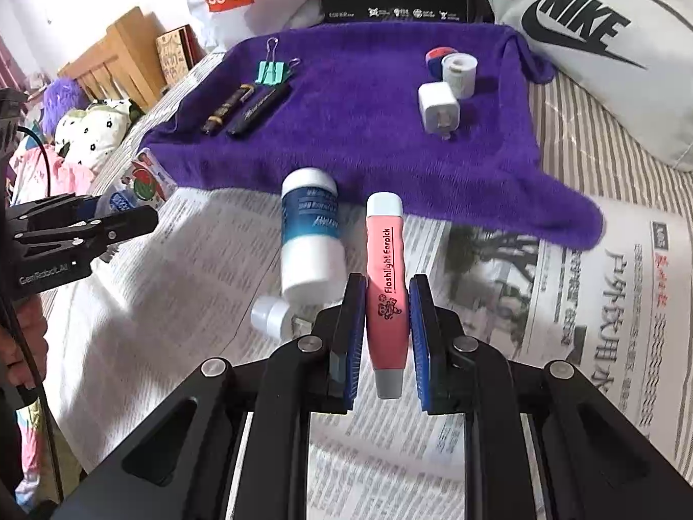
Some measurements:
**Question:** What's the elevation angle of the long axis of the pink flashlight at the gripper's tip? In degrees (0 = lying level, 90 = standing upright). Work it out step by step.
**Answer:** Ends: lower (390, 399); upper (384, 192)
Axis, upper to lower (right, down, forward): [-0.03, 0.94, -0.34]
Up: [-0.24, -0.44, -0.86]
Result: 7 deg.

